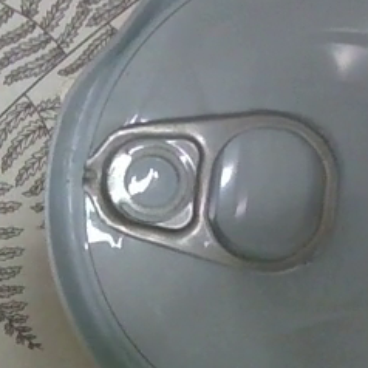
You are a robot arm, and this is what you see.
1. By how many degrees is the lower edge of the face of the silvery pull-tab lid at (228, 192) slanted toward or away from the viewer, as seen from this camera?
7° away from the viewer
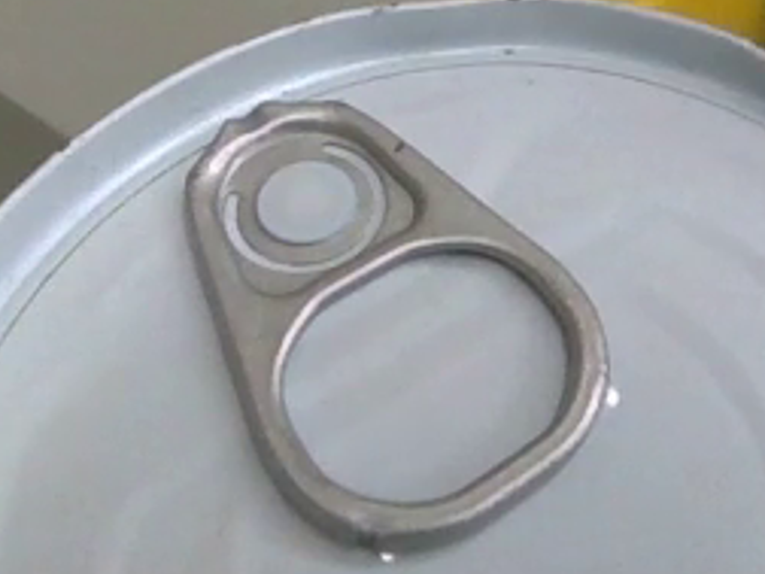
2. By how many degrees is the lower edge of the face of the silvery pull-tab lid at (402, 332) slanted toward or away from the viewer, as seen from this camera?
27° toward the viewer
